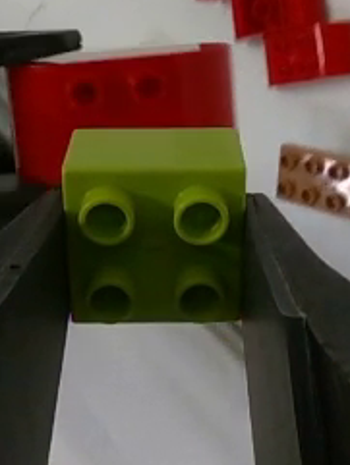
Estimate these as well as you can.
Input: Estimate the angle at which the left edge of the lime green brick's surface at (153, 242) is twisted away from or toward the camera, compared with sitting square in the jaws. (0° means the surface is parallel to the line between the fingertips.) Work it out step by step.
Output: Normal (right, down, forward): x=-0.02, y=0.41, z=-0.91
Line between the fingertips: x=1.00, y=0.01, z=-0.02
Result: 0 deg
